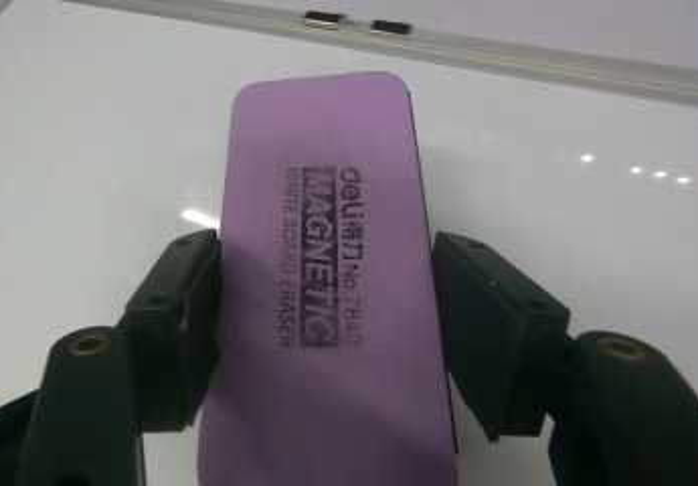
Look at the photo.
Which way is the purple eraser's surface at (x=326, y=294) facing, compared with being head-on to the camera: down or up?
up
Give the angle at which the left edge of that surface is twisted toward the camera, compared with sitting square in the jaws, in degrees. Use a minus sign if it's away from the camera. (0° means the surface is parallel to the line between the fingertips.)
-8
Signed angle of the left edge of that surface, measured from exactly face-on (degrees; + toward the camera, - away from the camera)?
-3
